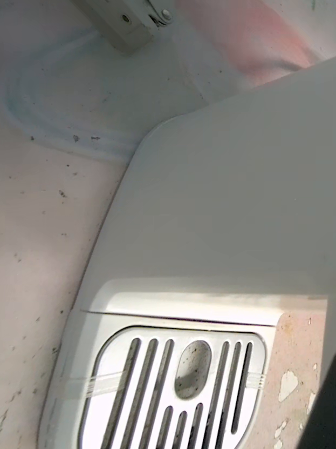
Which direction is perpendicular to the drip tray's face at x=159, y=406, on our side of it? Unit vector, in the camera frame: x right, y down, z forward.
[0.41, -0.01, -0.91]

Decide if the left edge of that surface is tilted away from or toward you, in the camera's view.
toward

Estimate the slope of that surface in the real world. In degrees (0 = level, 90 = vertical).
2 deg

